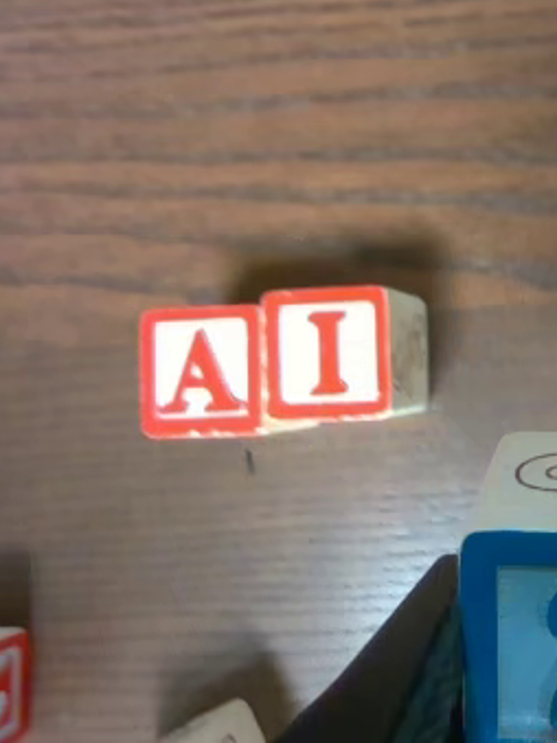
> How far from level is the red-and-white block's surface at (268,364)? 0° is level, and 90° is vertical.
1 degree
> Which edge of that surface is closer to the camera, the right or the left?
Right
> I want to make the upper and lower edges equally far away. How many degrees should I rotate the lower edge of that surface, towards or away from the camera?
Turn it 1 degree away from the camera
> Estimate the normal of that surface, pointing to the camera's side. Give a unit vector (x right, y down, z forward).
[-0.46, 0.00, -0.89]
